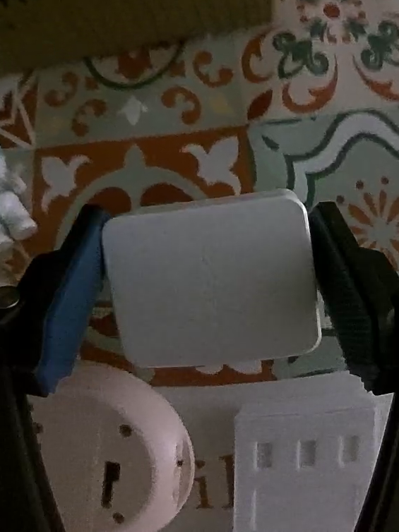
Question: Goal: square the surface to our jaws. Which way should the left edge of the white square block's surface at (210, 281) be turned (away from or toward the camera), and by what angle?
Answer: turn it toward the camera by 6 degrees

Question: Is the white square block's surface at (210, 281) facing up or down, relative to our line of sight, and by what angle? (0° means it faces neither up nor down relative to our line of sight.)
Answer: down by 12 degrees

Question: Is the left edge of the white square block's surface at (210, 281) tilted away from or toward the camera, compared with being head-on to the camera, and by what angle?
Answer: away from the camera by 6 degrees

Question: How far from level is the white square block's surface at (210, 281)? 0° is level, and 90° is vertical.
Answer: 13 degrees

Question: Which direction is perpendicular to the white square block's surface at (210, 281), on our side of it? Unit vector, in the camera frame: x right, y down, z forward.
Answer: (-0.13, 0.17, -0.98)

